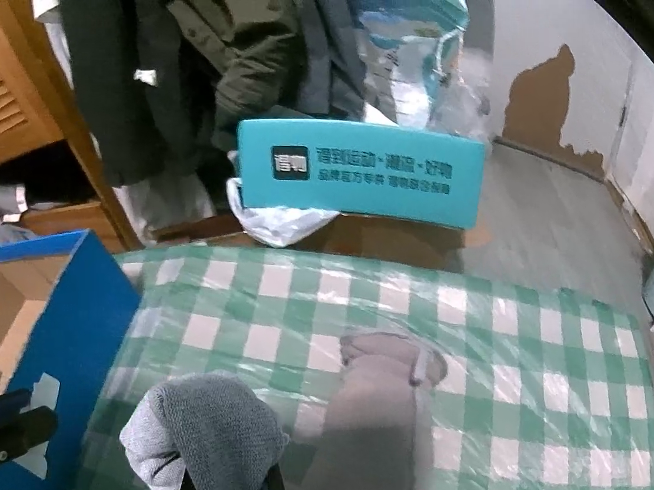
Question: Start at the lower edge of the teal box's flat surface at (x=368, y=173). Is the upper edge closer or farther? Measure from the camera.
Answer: Closer

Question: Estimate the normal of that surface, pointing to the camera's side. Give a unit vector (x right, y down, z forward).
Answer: x=-0.07, y=0.41, z=-0.91

